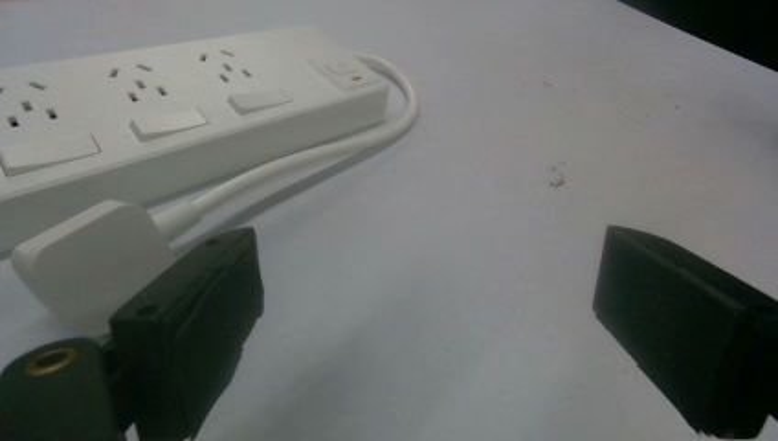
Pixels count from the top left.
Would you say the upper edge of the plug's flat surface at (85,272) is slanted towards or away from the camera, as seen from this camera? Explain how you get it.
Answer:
Normal (right, down, forward): [0.82, 0.18, -0.54]
Result: Towards the camera
